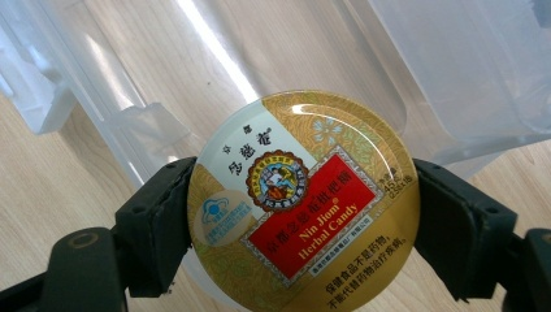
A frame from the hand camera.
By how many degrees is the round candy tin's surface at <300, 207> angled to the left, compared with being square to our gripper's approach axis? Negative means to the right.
1
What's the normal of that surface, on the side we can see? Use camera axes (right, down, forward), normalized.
(0.00, 0.06, -1.00)
